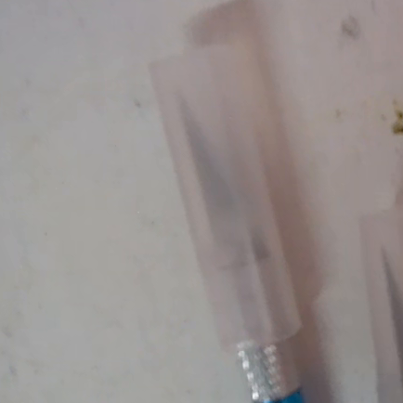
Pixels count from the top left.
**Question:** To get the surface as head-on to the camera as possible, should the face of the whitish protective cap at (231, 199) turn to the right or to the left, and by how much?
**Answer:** Turn it 28° right.

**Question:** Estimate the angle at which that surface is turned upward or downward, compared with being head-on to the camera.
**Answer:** 8° down.

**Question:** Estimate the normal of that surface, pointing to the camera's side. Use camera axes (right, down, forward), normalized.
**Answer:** x=-0.51, y=0.13, z=-0.85

